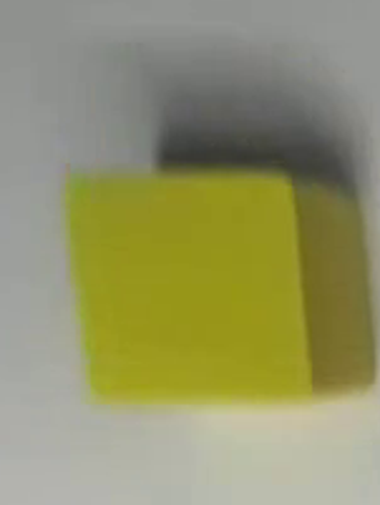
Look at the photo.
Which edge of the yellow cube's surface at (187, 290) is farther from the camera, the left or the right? the left edge
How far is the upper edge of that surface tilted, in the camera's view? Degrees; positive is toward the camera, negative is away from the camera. 0
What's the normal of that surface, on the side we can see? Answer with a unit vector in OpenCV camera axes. (-0.32, -0.03, -0.95)
